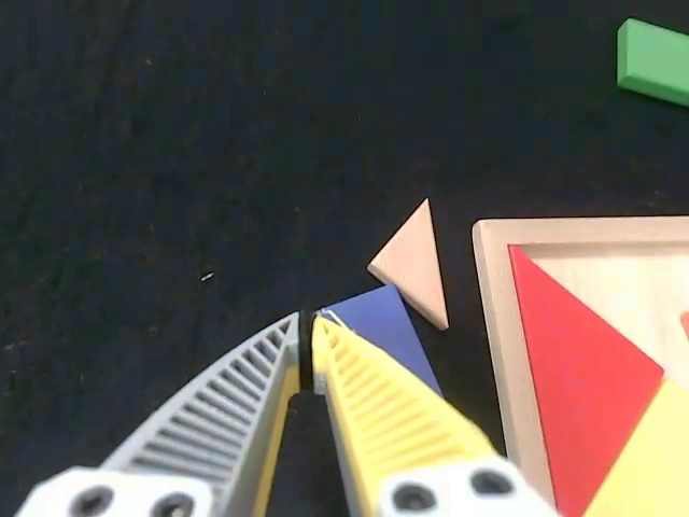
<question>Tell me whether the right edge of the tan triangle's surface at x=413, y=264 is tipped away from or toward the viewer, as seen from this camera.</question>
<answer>away</answer>
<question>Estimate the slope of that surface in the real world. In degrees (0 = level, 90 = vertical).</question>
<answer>1 deg</answer>
